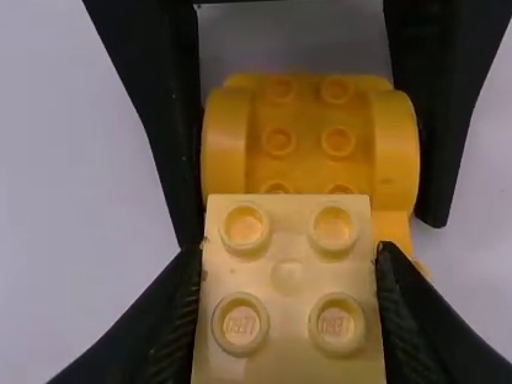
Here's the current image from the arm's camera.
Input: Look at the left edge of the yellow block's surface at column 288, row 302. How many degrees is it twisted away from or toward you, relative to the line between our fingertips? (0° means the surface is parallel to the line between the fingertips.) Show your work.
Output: Normal (right, down, forward): [-0.05, -0.32, -0.95]
Line between the fingertips: [1.00, 0.00, -0.07]
Result: toward by 1 deg
